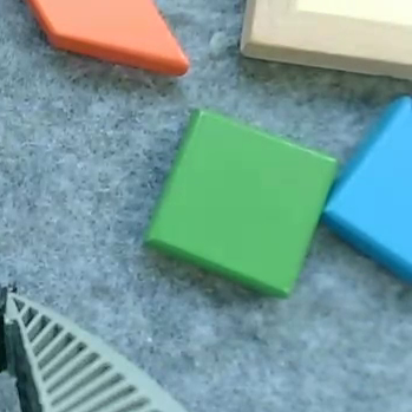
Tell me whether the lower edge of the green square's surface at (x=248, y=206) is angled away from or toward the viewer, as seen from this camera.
Toward the viewer
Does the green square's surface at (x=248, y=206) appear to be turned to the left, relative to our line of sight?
No
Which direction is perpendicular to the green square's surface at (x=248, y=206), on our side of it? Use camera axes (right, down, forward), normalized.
(0.25, -0.13, -0.96)
